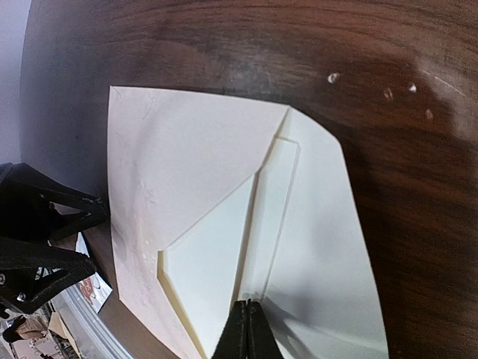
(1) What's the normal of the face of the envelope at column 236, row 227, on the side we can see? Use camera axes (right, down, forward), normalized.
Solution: [-0.58, 0.17, -0.80]
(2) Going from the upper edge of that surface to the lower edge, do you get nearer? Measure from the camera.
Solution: no
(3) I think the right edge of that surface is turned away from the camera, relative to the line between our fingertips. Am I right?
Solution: no
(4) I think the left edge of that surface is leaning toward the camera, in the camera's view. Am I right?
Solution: no
